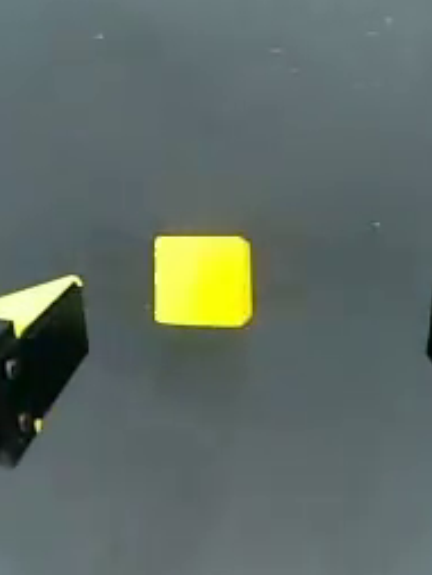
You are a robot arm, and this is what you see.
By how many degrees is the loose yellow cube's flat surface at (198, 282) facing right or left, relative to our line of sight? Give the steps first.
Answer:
Normal (right, down, forward): [-0.07, -0.05, -1.00]
Result: 6° left.
